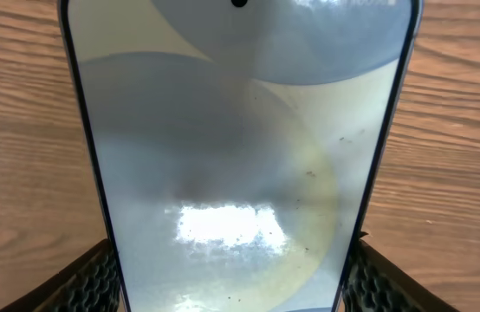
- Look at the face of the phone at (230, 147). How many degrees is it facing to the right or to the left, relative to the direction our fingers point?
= 0°.
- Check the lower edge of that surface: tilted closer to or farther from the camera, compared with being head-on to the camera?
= Farther from the camera.
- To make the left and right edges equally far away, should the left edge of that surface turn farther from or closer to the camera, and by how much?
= Turn it farther from the camera by 2°.
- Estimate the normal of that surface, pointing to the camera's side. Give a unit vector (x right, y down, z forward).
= (0.06, 0.38, -0.92)
